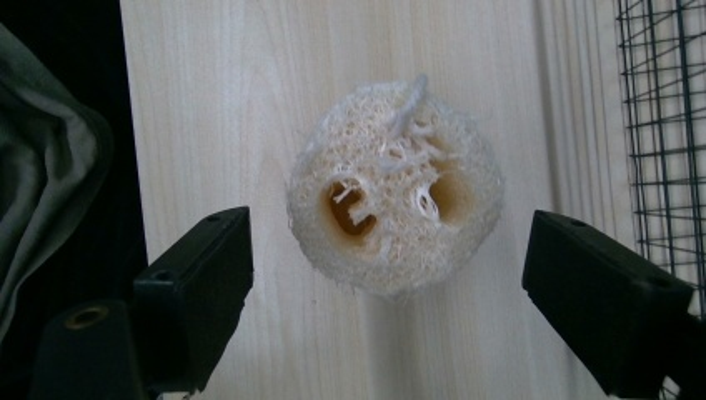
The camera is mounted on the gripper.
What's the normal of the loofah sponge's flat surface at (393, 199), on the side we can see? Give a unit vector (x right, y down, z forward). x=-0.03, y=0.18, z=-0.98
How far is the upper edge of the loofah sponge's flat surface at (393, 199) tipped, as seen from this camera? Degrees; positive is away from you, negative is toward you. -10
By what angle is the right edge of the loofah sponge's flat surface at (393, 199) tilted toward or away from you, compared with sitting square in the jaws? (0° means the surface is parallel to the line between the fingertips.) toward by 2 degrees
